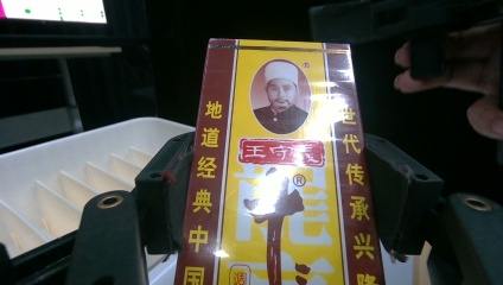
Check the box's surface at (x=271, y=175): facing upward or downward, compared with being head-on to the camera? Up.
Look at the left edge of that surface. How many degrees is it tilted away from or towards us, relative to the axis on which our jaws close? 0 deg.
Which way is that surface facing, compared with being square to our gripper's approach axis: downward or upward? Up.
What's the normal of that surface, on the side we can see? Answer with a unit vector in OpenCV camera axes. (0.00, -0.44, -0.90)
